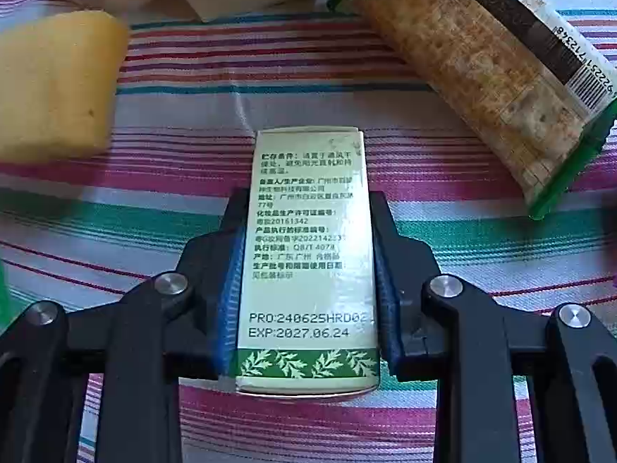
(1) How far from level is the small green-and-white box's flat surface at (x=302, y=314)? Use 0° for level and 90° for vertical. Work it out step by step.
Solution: Normal (right, down, forward): (-0.01, -0.44, -0.90)
Up: (-0.15, -0.04, -0.99)
Result: 25°.
